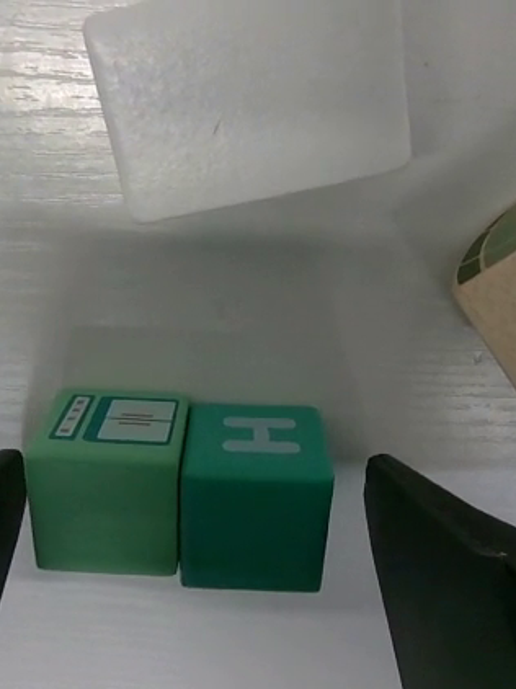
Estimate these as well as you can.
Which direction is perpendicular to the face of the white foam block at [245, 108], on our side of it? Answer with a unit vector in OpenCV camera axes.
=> (0.02, 0.37, -0.93)
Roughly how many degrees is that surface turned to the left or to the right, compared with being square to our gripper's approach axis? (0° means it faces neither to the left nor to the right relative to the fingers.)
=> 2 deg to the left
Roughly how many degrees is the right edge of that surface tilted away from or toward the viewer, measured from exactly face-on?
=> 0 deg
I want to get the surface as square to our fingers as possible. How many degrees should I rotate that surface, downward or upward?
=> turn it 25 deg downward
